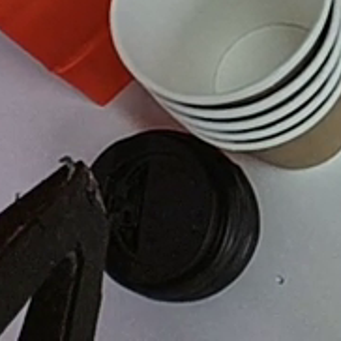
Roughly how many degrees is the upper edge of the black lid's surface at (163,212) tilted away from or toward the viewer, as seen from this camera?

Away by 9°

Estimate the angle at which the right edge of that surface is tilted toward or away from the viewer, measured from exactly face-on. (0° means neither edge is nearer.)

Toward by 28°

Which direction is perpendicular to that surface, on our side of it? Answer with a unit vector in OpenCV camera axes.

x=-0.45, y=-0.19, z=-0.87

